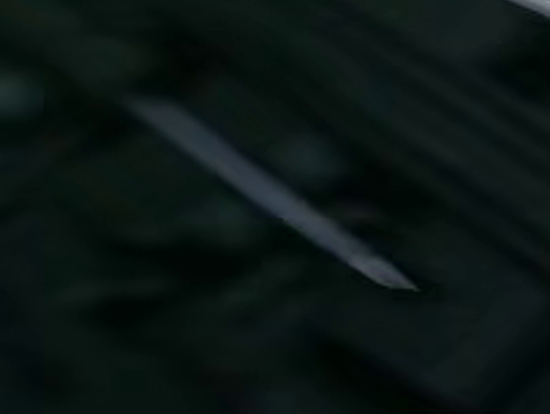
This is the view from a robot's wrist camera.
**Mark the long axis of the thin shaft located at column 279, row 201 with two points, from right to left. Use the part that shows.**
column 411, row 295 and column 133, row 96

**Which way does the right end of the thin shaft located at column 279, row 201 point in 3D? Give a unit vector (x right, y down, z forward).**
x=0.62, y=0.47, z=-0.62

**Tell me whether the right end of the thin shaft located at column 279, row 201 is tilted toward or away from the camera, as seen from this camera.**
toward the camera

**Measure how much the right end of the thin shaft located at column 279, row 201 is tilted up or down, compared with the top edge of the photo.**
36 deg down

